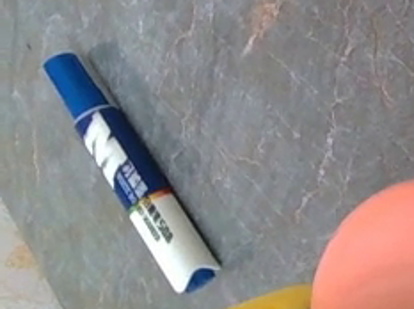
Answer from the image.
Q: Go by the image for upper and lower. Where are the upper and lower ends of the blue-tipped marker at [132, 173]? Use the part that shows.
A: [58, 55] and [203, 285]
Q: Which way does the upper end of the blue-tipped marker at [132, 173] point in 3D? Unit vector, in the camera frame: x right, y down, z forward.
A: (-0.49, -0.82, 0.28)
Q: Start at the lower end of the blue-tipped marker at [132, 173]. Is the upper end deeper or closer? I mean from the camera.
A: deeper
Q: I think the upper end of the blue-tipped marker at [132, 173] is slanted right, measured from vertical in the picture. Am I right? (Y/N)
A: N
